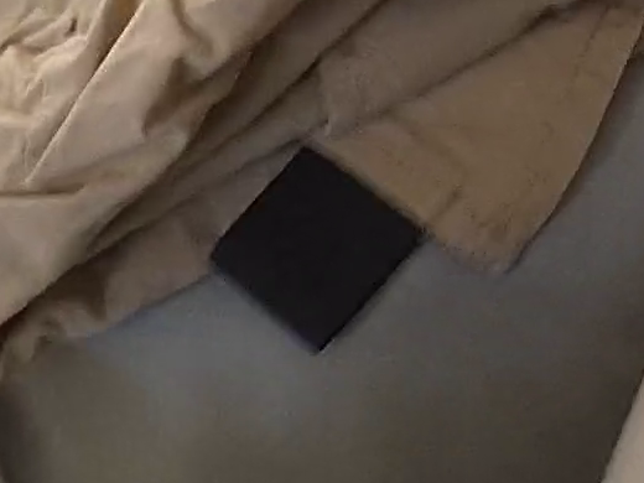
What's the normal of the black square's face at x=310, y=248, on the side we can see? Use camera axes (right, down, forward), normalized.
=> x=-0.08, y=-0.03, z=-1.00
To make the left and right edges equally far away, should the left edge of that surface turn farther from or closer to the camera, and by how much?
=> Turn it closer to the camera by 5°.
